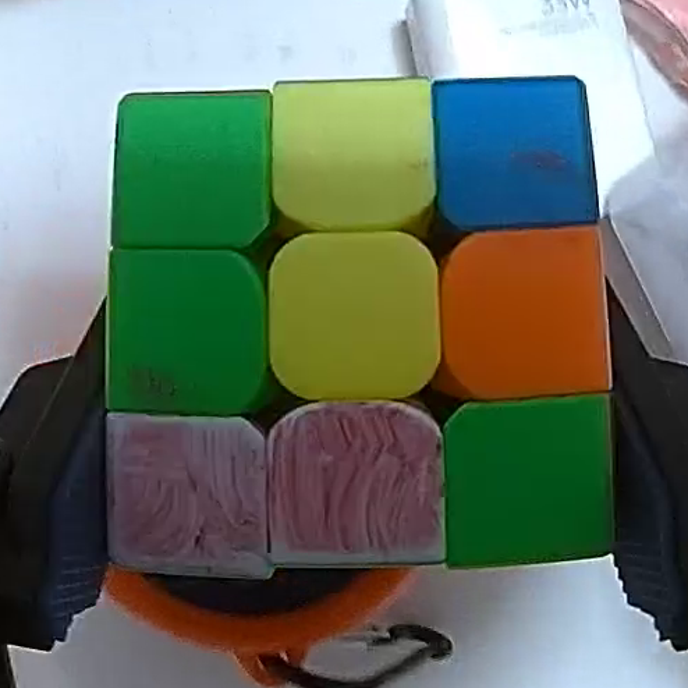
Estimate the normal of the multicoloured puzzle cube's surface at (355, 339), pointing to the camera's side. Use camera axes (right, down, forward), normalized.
[-0.03, 0.00, -1.00]
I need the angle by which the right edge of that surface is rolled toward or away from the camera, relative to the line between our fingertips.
Toward by 2 deg
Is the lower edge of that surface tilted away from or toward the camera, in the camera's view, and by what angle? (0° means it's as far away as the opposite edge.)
Toward by 1 deg
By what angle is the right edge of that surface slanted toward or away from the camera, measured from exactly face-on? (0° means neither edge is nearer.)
Toward by 1 deg
